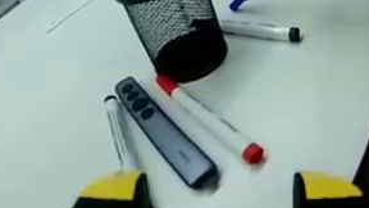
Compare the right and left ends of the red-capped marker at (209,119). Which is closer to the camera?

the right end

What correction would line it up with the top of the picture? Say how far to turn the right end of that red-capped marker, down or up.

turn it 39° up

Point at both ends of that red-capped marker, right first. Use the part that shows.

(262,161) and (157,76)

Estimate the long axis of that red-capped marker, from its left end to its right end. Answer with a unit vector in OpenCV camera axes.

(0.56, 0.48, -0.68)

